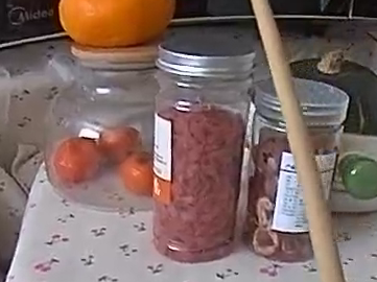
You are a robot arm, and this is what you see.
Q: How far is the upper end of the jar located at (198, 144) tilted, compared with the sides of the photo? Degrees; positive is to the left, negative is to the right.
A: -3
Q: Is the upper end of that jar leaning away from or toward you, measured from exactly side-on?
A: toward
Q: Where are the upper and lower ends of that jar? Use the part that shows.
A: (206, 29) and (192, 261)
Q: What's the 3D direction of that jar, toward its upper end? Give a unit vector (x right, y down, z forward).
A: (0.04, -0.94, -0.34)
